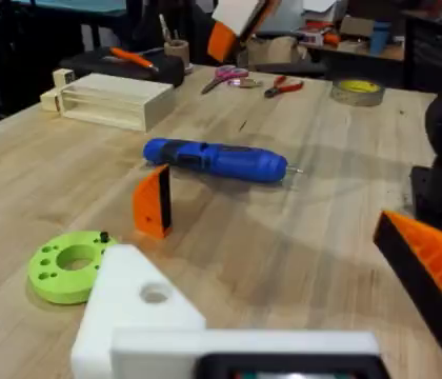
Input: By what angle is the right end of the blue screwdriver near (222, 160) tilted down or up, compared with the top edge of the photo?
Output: down by 9°
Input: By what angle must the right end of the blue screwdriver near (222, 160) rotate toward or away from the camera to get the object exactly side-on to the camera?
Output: turn it away from the camera by 16°
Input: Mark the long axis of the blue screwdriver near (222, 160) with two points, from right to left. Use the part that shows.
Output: (301, 173) and (143, 148)
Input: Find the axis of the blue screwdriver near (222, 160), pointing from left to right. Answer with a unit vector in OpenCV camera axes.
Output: (0.95, 0.17, -0.26)
